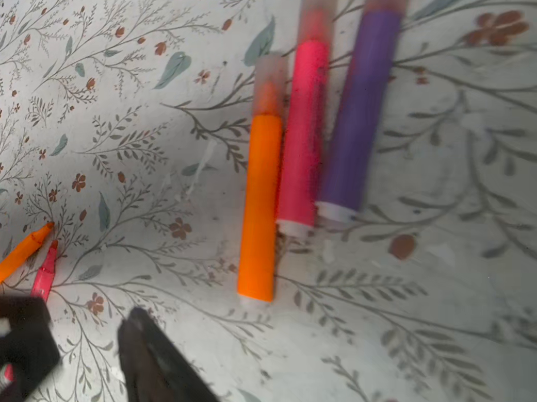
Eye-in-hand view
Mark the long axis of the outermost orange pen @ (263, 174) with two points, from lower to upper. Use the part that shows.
(254, 298) and (271, 54)
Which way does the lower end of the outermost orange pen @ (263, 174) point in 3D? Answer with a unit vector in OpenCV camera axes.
x=-0.10, y=0.98, z=-0.16
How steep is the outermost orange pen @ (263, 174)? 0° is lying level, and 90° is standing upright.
1 degree.
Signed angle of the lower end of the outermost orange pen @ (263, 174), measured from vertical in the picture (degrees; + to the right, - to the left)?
-4
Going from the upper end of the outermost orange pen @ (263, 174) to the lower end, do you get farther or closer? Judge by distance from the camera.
Closer.
